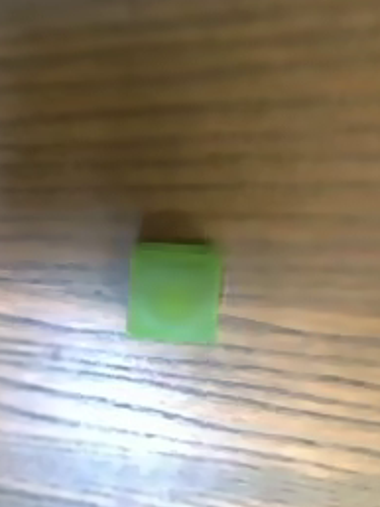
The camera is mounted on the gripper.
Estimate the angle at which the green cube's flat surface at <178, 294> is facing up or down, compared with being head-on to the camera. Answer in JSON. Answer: {"direction": "down", "degrees": 7}
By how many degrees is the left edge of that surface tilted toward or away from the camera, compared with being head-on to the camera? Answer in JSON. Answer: {"direction": "none", "degrees": 0}
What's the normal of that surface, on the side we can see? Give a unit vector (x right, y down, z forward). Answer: x=0.02, y=0.06, z=-1.00
